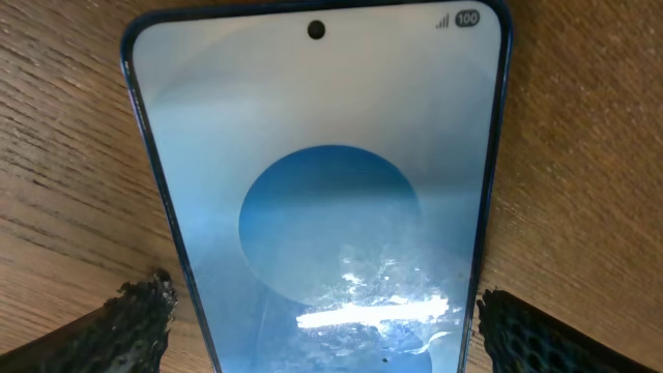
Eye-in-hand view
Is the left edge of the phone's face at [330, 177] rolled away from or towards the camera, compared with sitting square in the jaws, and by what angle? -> towards the camera by 2 degrees
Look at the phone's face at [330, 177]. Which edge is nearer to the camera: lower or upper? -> the upper edge
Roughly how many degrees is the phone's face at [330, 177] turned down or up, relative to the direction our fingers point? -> up by 2 degrees
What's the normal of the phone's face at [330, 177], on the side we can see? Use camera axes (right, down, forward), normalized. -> x=0.03, y=0.40, z=-0.92
